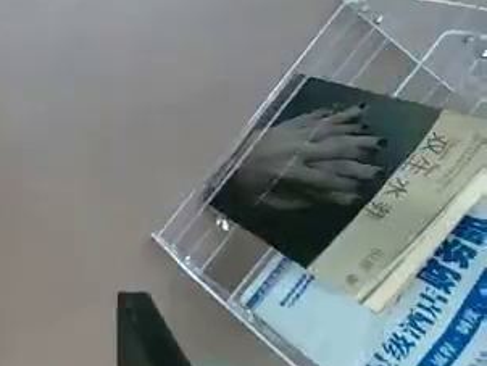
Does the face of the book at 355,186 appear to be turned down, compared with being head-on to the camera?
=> no
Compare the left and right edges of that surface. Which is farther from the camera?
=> left
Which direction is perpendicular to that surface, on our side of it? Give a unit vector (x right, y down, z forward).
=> (-0.57, -0.53, -0.63)
